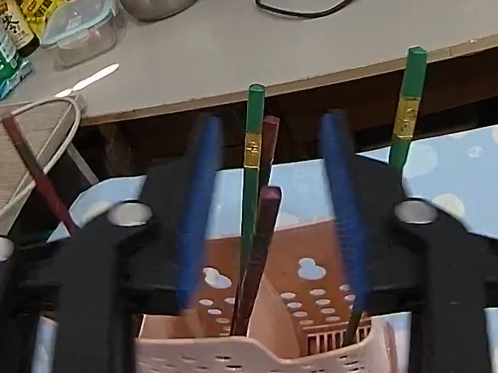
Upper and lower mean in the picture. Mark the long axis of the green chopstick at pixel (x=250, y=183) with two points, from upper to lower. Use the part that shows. (x=257, y=84) and (x=244, y=280)
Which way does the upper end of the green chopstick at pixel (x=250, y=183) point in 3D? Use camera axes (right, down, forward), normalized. x=0.06, y=-0.86, z=-0.51
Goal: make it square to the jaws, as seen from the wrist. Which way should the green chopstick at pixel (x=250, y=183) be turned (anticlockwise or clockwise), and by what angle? Turn it 4° anticlockwise.
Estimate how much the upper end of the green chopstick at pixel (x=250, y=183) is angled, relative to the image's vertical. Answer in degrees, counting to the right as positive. 4
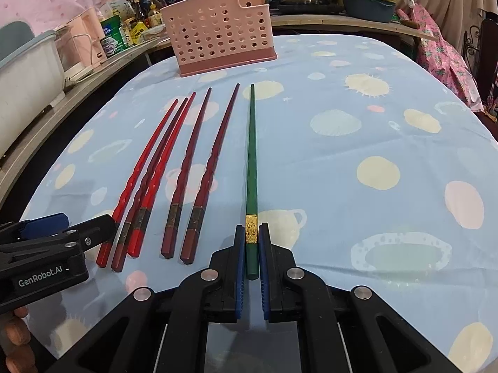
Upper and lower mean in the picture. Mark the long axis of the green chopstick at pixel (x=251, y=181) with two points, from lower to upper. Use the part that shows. (x=251, y=279) and (x=252, y=83)
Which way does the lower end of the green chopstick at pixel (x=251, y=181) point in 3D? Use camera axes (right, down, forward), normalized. x=-0.01, y=0.75, z=-0.66
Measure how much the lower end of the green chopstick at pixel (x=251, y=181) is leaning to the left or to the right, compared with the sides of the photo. 0°.
